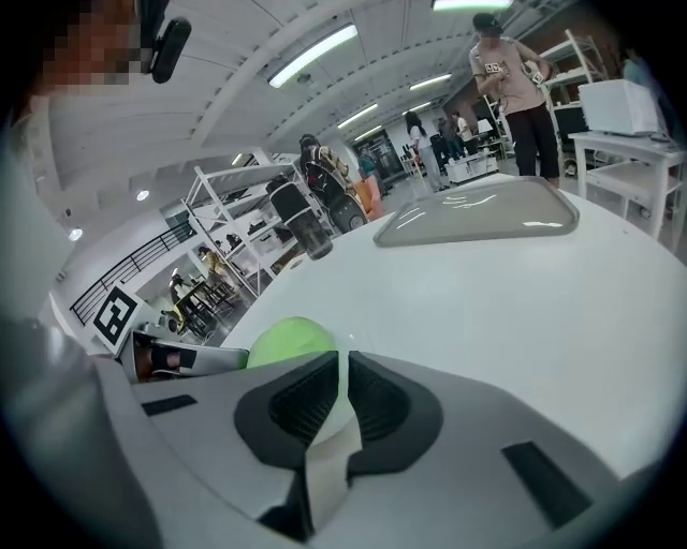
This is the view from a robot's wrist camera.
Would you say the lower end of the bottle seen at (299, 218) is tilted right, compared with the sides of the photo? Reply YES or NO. YES
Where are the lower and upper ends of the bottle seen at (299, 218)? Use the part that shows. (324, 255) and (273, 178)
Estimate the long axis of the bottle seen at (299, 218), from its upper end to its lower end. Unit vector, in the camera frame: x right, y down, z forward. x=0.50, y=0.76, z=0.42
